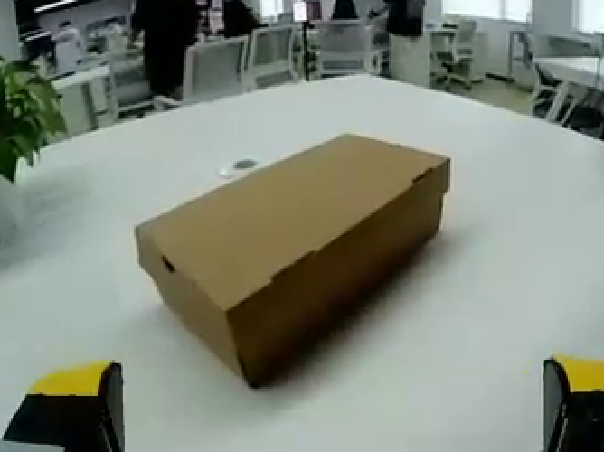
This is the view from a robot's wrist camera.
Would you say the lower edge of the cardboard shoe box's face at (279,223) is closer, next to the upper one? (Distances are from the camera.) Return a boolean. True
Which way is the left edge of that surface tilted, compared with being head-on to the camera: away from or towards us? Away from us
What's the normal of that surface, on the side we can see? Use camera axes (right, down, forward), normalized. [-0.09, -0.84, -0.53]
